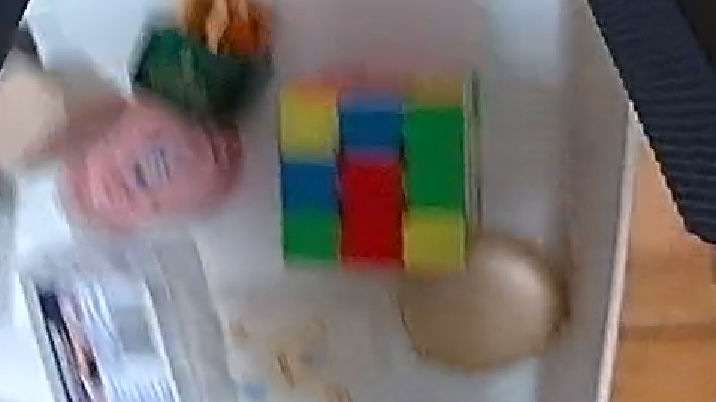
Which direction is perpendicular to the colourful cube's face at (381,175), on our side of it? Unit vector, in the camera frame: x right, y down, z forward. (-0.19, 0.27, -0.94)
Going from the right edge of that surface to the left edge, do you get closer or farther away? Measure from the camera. Farther away.
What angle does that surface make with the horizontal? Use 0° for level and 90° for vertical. 1 degree.
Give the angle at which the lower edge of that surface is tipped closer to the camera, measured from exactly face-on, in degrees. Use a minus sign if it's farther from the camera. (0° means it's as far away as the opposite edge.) -15
